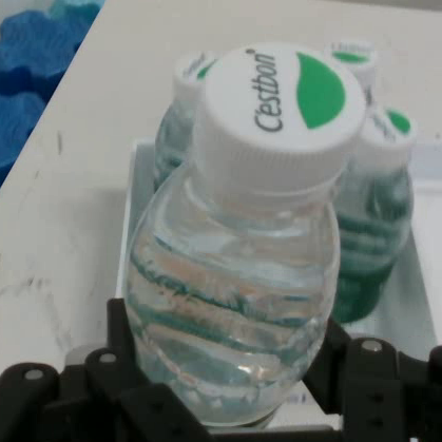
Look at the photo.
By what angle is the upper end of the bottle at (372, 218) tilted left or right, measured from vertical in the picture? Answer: 8° right
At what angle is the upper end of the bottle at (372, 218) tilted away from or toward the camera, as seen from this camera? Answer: 39° toward the camera
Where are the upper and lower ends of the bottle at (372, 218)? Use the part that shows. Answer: (388, 107) and (356, 325)
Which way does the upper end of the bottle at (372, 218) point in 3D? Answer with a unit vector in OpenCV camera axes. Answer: x=-0.04, y=-0.78, z=-0.62
